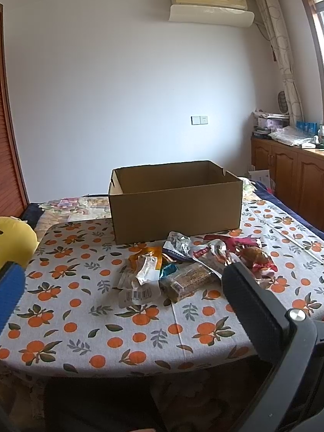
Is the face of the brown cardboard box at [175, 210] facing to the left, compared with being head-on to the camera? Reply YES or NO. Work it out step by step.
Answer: Normal (right, down, forward): x=0.16, y=0.47, z=-0.87
Result: NO
